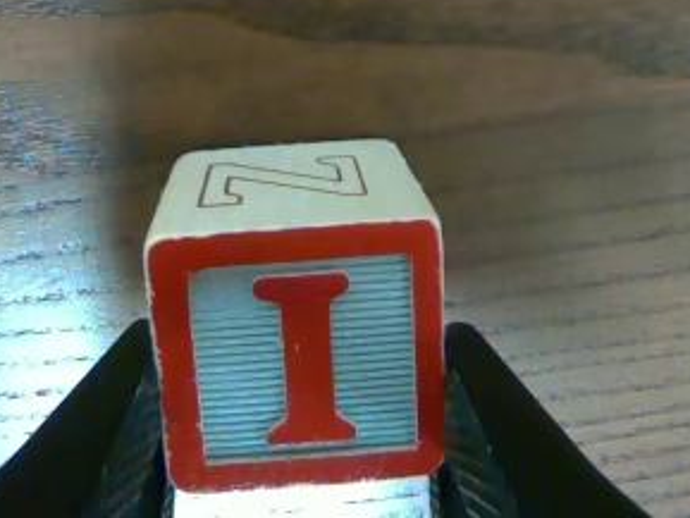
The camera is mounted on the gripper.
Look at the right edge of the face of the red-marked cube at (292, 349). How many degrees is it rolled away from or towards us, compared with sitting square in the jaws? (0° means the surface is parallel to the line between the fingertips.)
away by 2 degrees
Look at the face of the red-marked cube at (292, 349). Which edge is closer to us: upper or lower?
upper
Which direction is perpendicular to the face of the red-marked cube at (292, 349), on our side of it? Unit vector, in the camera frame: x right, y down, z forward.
(0.09, 0.32, -0.94)
